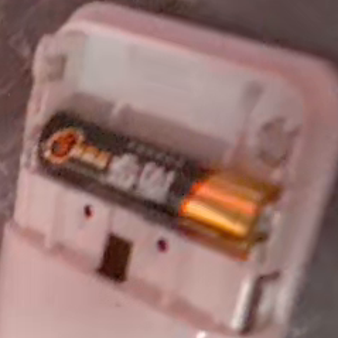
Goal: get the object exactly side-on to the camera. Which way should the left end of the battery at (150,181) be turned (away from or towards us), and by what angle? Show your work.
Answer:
Ends: left (37,135); right (267,229)
Axis, right to left (right, down, forward): [-0.77, -0.32, 0.55]
Result: turn it 35° towards us
